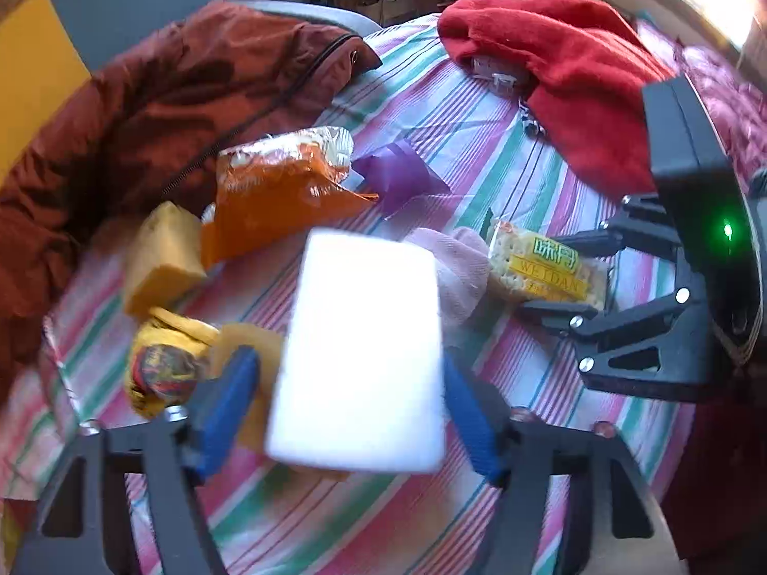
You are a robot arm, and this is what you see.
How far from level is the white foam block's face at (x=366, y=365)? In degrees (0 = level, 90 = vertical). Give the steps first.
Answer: Normal (right, down, forward): [0.17, -0.53, -0.83]
Up: [0.02, -0.39, -0.92]
Result: 13 degrees
